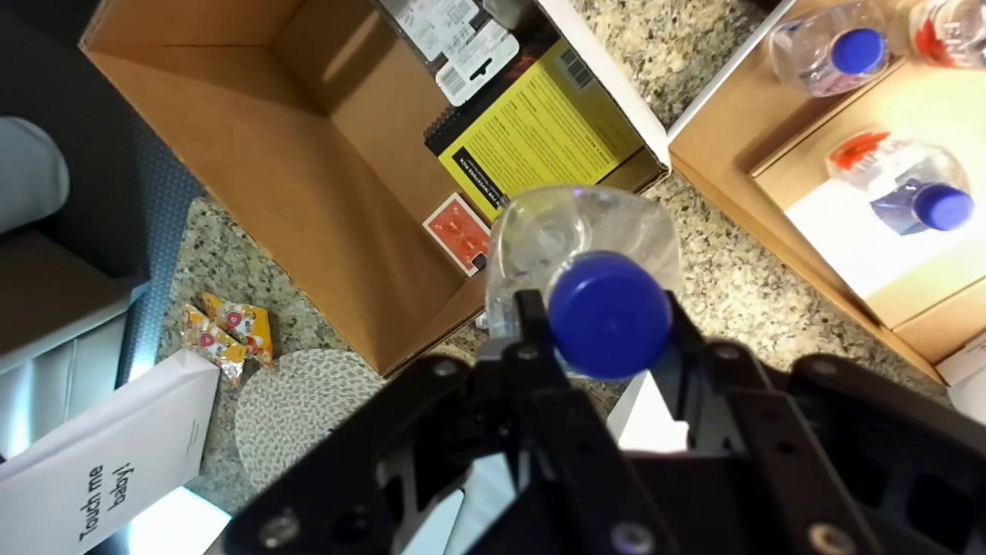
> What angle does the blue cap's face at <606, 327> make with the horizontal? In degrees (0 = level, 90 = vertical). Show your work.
Normal (right, down, forward): x=-0.03, y=0.00, z=-1.00
Up: x=-0.26, y=0.37, z=-0.89
Result: 26°
